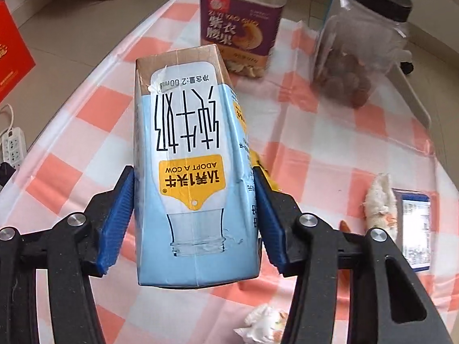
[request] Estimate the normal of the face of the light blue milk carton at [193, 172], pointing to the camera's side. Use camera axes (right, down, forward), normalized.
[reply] x=0.04, y=-0.27, z=-0.96
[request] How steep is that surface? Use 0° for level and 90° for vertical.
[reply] 7°
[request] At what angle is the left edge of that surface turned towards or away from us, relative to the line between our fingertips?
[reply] 5° away from us
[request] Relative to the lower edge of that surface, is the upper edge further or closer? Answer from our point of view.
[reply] Further
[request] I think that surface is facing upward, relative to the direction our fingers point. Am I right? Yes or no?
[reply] Yes
